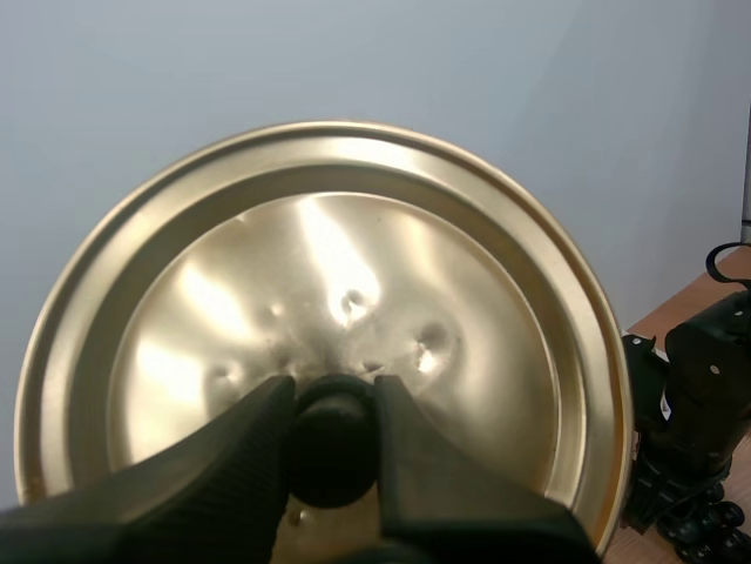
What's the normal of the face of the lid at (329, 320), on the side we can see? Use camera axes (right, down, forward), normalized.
(0.00, -0.01, -1.00)

